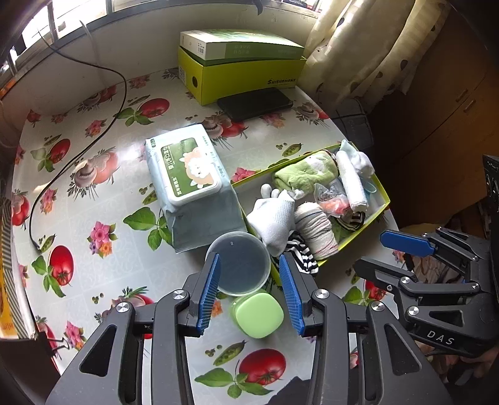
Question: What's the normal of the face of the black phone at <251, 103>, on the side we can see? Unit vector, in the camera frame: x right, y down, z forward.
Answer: (0.18, -0.37, -0.91)

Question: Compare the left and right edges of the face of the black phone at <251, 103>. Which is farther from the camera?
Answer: Right.

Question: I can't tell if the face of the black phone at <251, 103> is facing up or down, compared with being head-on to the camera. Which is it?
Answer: Up.

